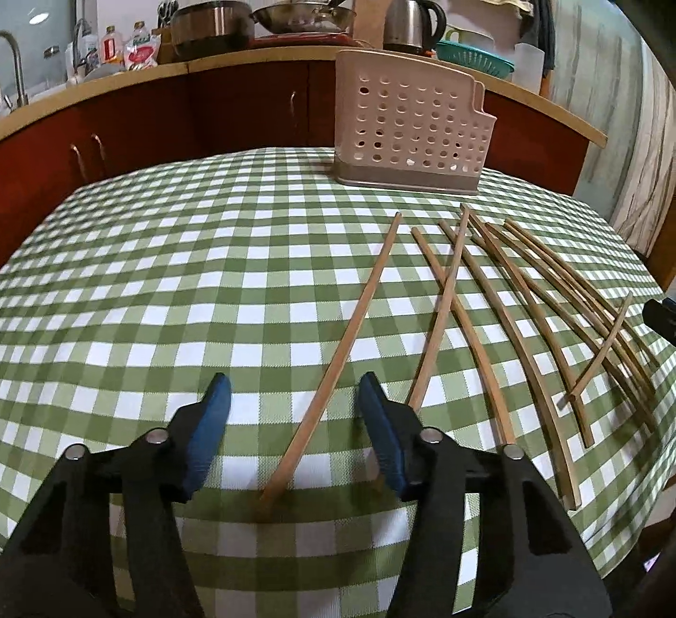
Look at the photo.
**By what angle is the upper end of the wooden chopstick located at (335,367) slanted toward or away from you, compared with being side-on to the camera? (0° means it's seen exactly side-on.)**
45 degrees away

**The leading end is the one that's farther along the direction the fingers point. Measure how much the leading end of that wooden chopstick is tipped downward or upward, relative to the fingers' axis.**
32 degrees up

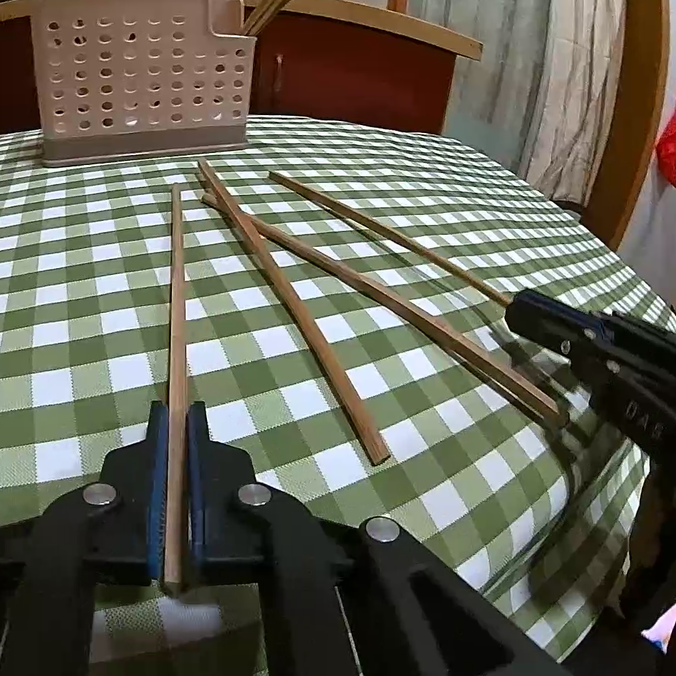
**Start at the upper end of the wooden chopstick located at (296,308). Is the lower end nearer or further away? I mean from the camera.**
Nearer

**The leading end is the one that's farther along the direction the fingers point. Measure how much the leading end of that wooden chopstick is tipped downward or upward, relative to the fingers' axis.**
28 degrees up

